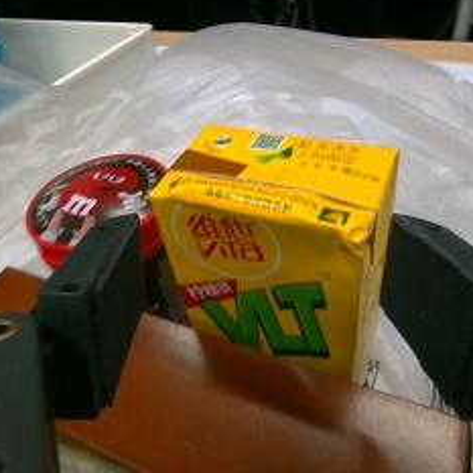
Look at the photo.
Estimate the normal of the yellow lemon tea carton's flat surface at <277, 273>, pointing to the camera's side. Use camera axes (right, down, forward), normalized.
(-0.42, 0.63, -0.65)
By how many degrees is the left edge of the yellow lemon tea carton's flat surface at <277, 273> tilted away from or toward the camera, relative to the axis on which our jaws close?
26 deg away
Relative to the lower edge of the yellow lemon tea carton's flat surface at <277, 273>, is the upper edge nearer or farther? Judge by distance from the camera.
nearer
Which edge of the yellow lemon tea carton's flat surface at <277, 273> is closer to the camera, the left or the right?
right
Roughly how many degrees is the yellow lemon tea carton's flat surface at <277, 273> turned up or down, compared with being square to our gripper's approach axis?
26 deg down
